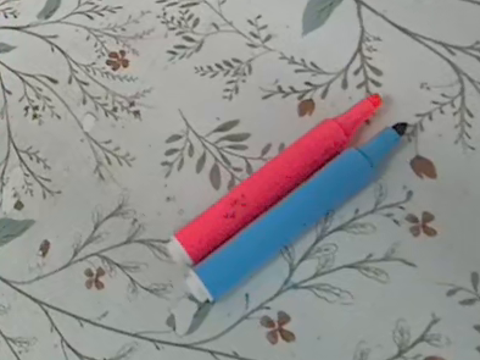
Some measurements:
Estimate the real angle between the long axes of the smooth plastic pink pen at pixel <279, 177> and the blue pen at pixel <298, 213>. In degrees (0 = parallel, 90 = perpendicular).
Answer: 1 deg
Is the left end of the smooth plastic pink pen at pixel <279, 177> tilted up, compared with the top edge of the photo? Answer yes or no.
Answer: no
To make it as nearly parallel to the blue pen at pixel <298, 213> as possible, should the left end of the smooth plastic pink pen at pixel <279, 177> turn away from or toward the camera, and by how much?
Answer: turn it away from the camera by 1 deg
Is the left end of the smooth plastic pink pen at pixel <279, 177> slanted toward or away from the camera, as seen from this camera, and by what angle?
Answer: toward by 13 deg
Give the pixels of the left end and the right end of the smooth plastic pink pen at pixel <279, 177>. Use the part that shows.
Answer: <183, 252> and <381, 99>
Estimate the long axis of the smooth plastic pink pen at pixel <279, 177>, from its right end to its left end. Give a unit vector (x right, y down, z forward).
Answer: x=-0.77, y=0.61, z=-0.19
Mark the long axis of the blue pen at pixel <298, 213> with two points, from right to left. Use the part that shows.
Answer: <409, 127> and <193, 295>
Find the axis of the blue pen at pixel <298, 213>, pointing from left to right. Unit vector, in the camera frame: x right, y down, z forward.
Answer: x=0.77, y=-0.61, z=0.17
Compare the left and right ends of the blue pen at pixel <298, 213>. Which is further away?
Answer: right
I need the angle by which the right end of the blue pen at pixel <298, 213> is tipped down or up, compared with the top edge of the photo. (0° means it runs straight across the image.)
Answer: up by 38 deg
